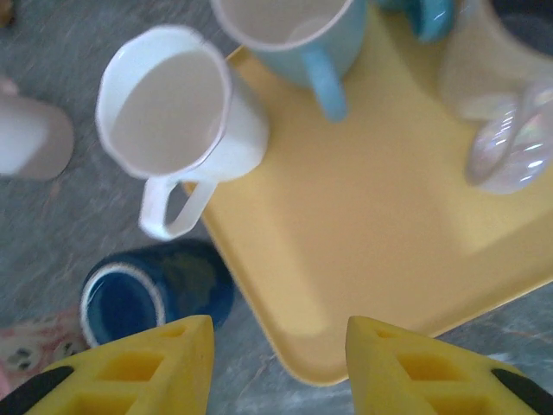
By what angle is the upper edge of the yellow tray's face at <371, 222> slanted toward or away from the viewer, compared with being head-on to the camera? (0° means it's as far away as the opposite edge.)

Toward the viewer by 2°.

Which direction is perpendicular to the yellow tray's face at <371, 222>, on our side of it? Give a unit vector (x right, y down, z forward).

(-0.30, 0.00, -0.95)

